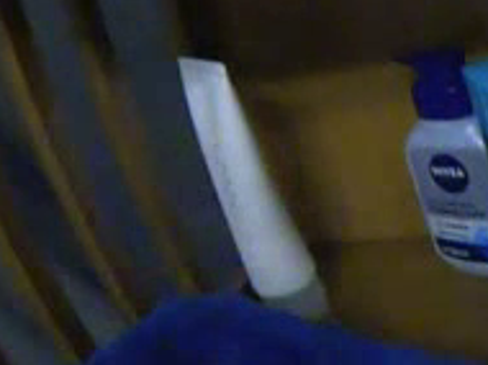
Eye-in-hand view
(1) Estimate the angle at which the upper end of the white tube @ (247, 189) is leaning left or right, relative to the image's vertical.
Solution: 22 deg left
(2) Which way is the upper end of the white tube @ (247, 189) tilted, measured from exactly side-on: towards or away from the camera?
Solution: Towards
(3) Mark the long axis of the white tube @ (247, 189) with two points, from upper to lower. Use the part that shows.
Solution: (197, 55) and (305, 320)
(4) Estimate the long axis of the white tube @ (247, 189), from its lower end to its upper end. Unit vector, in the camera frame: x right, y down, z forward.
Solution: x=-0.32, y=-0.85, z=-0.42
